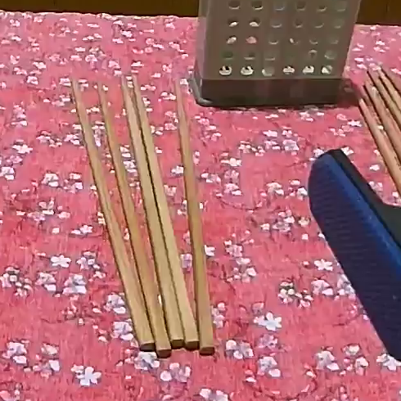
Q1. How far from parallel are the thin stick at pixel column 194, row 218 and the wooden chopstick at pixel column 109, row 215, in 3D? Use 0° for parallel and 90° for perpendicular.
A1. 14°

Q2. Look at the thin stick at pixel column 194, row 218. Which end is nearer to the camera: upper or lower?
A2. Lower

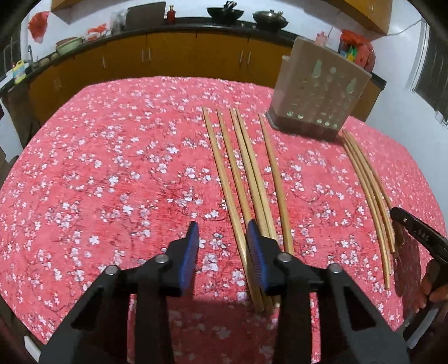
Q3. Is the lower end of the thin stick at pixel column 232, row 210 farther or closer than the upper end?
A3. Closer

